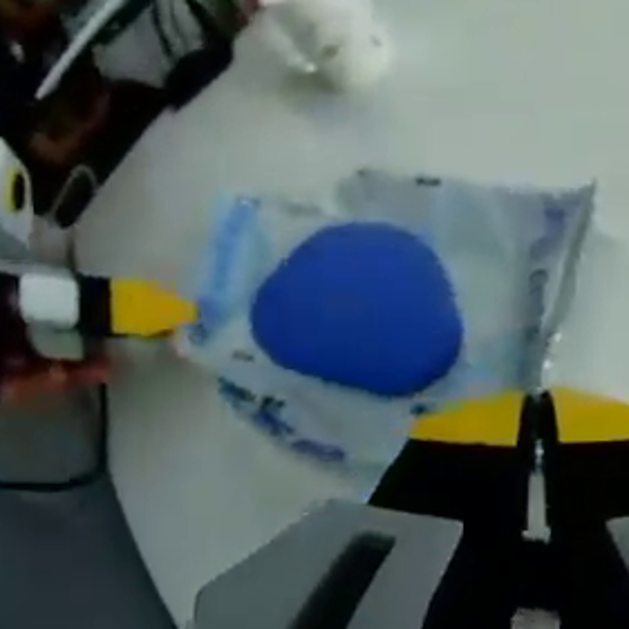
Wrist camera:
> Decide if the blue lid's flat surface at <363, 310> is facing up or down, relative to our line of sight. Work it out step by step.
Normal (right, down, forward): (-0.63, -0.38, -0.68)
Result: up
